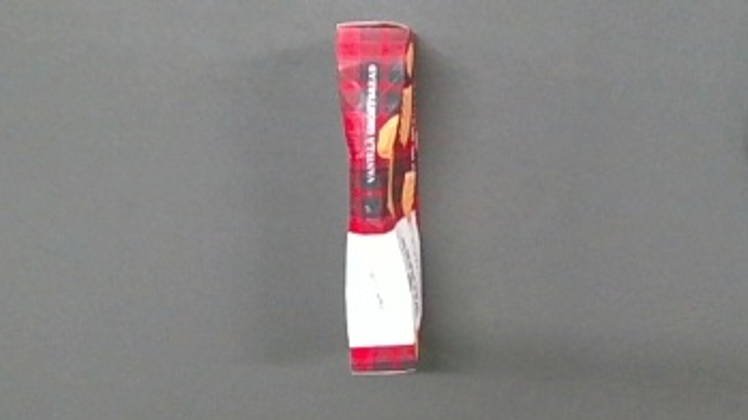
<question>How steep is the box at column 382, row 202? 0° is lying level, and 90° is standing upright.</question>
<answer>0°</answer>
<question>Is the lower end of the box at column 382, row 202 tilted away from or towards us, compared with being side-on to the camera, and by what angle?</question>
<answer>7° away from us</answer>
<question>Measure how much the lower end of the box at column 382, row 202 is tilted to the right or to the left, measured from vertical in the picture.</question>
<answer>2° to the right</answer>
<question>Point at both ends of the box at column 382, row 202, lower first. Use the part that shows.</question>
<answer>column 389, row 372 and column 375, row 22</answer>
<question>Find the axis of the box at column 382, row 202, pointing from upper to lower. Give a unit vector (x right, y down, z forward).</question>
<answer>(0.04, 0.99, 0.12)</answer>
